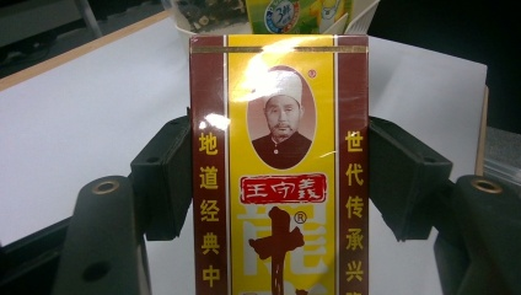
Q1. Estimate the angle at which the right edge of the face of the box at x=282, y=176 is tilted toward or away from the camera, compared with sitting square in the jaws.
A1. 2 deg away

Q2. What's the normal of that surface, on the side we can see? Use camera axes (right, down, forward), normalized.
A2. x=0.04, y=-0.02, z=-1.00

